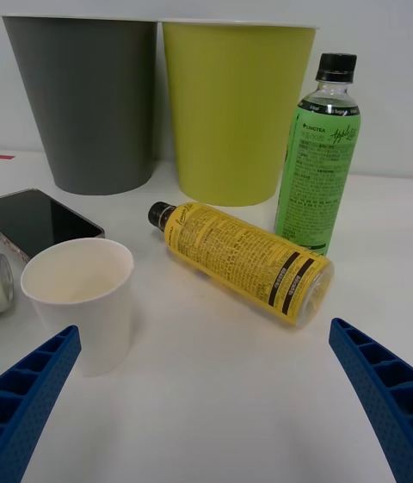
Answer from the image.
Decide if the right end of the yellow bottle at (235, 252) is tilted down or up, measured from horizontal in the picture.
Down
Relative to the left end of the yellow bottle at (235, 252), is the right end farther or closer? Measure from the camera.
Closer
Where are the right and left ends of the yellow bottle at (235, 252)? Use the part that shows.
(321, 303) and (153, 204)
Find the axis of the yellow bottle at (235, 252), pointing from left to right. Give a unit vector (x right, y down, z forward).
(0.71, 0.43, -0.55)
